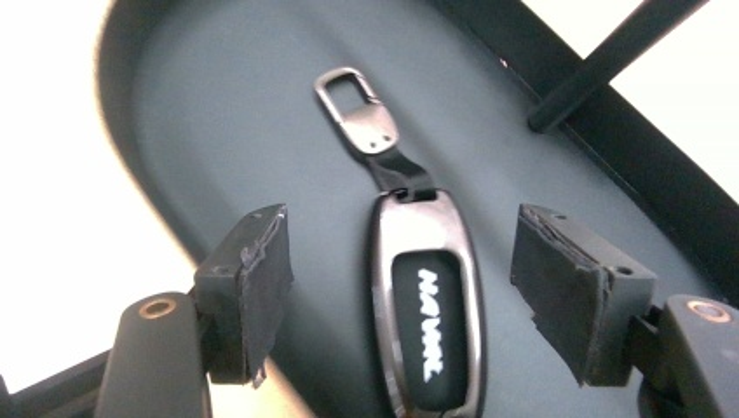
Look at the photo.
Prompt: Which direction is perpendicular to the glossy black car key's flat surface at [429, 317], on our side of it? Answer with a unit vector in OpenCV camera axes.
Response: (0.04, -0.22, -0.98)

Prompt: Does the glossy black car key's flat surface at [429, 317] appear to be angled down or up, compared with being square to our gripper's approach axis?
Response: up

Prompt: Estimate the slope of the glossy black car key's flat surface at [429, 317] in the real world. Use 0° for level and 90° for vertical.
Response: 3°

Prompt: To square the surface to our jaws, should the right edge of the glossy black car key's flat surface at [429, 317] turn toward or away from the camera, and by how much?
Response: turn it 2° toward the camera

